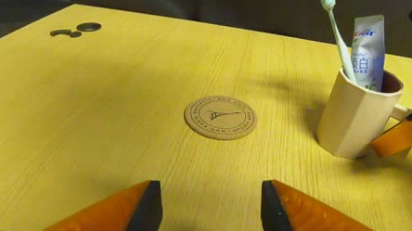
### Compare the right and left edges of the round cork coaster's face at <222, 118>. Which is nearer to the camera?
left

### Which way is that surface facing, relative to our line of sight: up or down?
up

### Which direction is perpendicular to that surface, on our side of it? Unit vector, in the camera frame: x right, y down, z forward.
(0.10, -0.78, -0.62)

